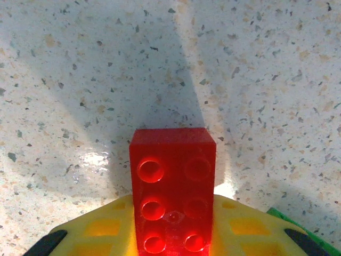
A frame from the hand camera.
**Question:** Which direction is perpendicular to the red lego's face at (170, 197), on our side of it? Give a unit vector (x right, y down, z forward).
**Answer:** x=0.04, y=0.23, z=-0.97

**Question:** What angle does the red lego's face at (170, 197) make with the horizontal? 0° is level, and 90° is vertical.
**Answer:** 3 degrees

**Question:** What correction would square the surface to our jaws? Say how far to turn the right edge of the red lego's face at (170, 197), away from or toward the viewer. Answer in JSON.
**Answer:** {"turn": "toward", "degrees": 3}

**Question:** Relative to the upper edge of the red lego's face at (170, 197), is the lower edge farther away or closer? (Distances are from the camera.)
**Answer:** Farther away

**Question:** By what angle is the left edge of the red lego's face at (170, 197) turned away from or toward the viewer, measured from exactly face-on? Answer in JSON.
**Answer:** {"direction": "toward", "degrees": 2}

